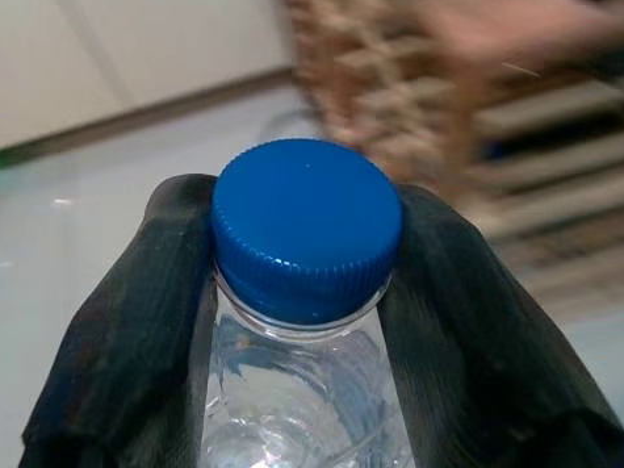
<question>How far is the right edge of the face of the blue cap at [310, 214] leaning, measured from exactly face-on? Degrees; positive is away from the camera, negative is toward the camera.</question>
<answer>5</answer>
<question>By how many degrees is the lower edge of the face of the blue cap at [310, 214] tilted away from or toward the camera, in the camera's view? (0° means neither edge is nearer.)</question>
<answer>Toward the camera by 43°.</answer>
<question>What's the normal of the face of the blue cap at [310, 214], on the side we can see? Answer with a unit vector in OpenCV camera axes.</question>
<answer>[0.07, -0.66, -0.75]</answer>
